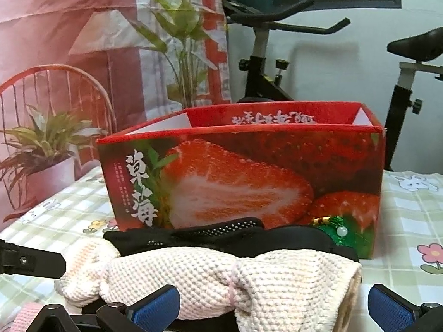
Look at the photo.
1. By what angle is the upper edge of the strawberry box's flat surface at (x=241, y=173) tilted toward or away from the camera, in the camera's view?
Toward by 20 degrees
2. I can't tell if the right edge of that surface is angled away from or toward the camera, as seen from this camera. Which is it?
Toward
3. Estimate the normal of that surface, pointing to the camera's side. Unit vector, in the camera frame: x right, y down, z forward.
x=-0.38, y=0.31, z=-0.87
